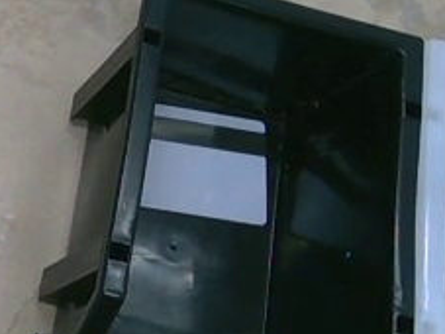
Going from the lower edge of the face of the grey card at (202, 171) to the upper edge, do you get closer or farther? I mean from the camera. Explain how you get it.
Normal (right, down, forward): [0.49, -0.29, -0.82]
Result: farther
